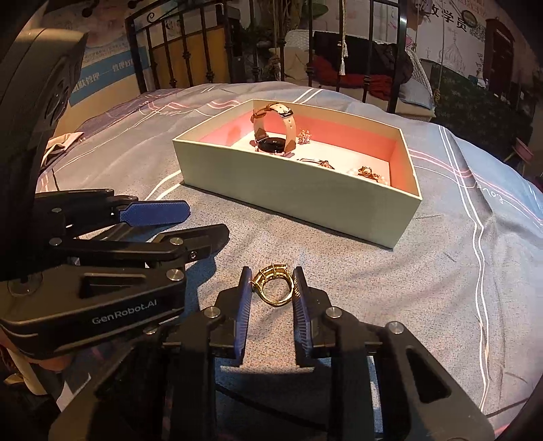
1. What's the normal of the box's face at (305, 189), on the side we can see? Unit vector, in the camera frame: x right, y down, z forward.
[-0.41, 0.64, -0.65]
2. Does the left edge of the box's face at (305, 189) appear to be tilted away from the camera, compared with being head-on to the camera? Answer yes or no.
Yes.
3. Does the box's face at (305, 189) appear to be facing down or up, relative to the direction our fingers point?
Down.
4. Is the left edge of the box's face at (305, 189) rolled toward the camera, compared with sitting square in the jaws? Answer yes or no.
No.
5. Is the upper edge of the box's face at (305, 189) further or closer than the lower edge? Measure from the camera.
Closer.
